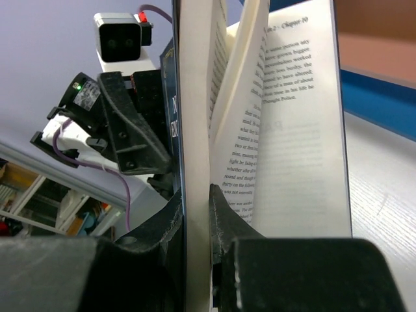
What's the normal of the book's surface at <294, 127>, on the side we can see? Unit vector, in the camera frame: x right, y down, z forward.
[-0.36, 0.17, -0.92]
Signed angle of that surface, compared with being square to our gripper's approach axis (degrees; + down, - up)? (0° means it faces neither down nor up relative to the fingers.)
-39
